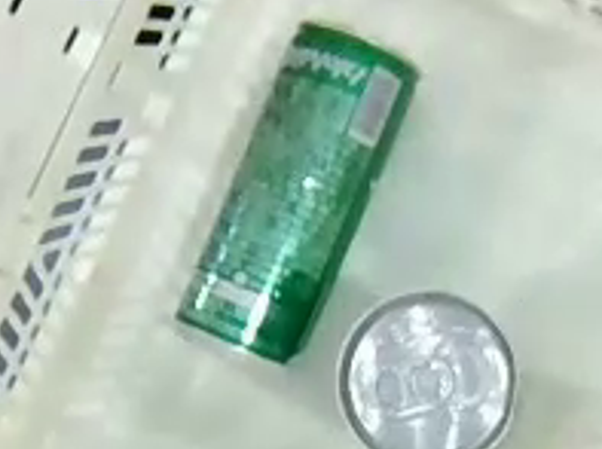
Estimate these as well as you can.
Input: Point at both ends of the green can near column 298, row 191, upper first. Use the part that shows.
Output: column 358, row 37 and column 237, row 345
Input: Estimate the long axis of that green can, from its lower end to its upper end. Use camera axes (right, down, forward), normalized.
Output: [0.37, -0.92, 0.11]
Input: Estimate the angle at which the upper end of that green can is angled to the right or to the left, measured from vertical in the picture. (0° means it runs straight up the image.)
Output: right by 21°
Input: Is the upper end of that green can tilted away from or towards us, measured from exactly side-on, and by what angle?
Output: away by 8°
